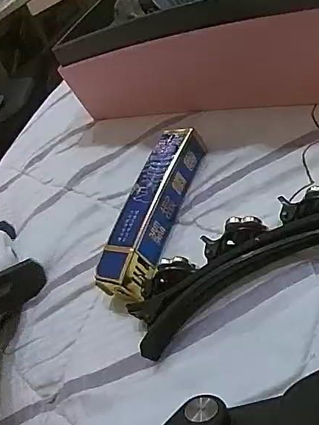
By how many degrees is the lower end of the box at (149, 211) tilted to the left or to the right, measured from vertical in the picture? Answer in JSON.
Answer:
{"direction": "left", "degrees": 23}
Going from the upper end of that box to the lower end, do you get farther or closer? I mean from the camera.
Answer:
Closer.
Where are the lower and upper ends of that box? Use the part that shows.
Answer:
(116, 297) and (190, 127)
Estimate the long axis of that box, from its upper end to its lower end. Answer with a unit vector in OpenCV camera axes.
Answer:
x=-0.40, y=0.83, z=-0.40
